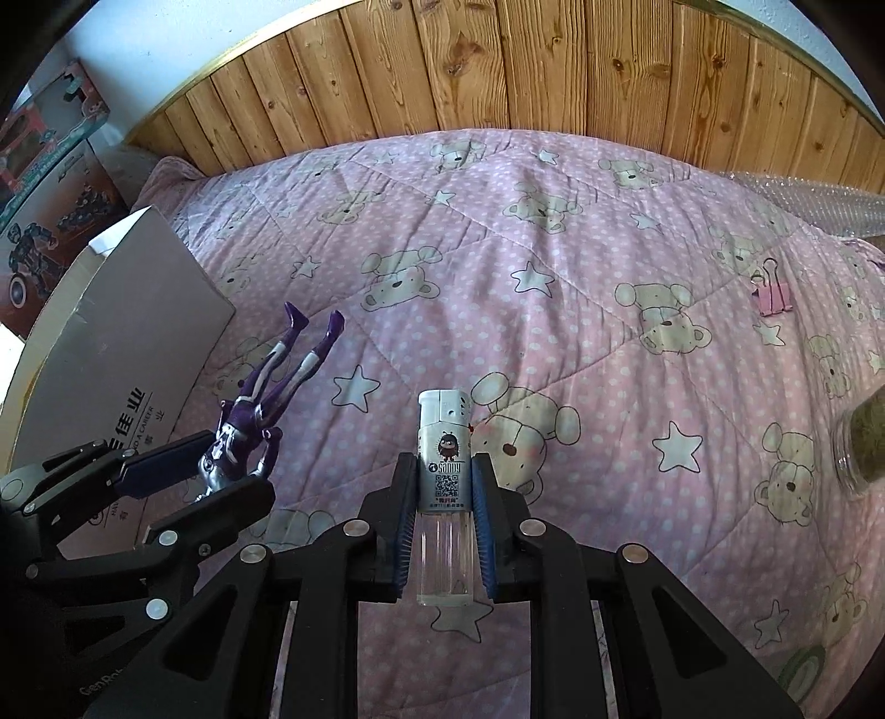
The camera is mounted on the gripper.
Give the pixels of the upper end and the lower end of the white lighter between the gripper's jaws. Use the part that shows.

(442, 389) and (448, 605)

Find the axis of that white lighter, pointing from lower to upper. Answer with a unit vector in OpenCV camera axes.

(-0.03, -0.94, 0.34)

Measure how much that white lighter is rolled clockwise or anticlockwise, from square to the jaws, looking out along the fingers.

2 degrees anticlockwise

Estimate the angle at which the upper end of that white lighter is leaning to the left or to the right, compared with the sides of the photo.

2 degrees to the left

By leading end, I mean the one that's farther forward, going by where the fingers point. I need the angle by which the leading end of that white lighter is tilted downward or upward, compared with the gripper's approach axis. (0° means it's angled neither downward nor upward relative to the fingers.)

58 degrees upward

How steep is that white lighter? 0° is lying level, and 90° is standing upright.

12 degrees

